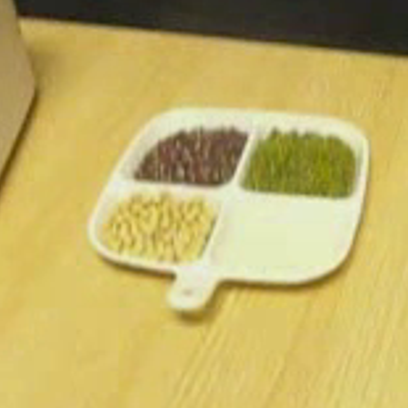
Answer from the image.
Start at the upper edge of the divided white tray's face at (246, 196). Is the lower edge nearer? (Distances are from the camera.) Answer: yes
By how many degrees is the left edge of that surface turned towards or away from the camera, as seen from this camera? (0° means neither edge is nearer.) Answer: 5° away from the camera
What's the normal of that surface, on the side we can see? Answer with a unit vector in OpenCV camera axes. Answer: x=-0.09, y=-0.75, z=-0.66
